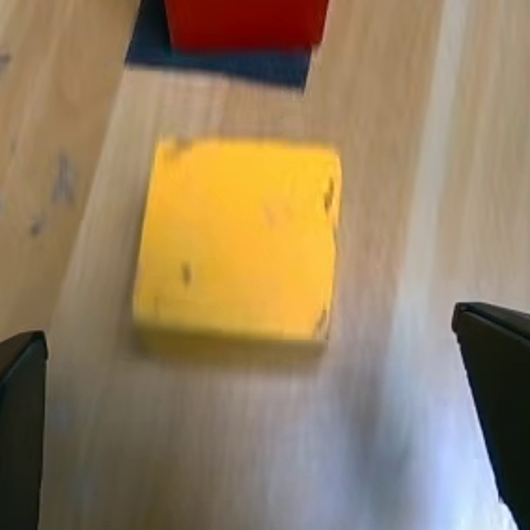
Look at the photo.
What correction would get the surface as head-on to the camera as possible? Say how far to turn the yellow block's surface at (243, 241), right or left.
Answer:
Turn it 1 degree right
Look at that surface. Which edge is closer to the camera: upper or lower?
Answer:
Lower
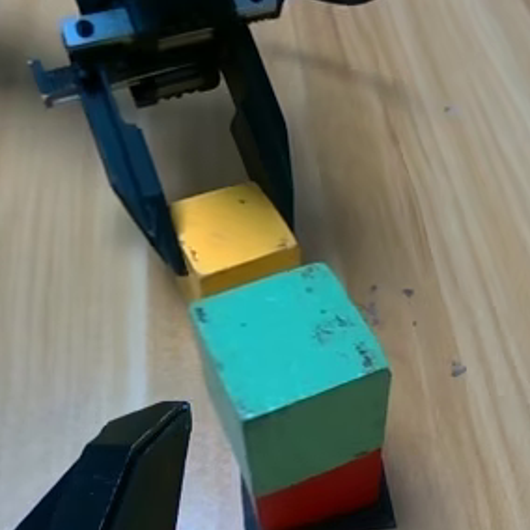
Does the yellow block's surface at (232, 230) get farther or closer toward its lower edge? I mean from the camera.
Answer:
Closer
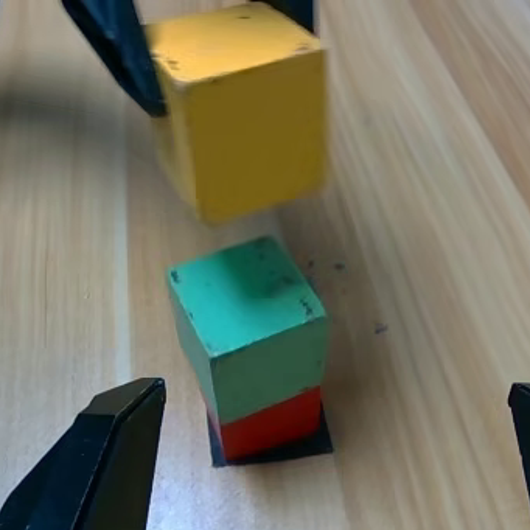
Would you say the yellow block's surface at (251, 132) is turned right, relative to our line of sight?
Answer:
Yes
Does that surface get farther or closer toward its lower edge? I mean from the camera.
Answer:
Farther
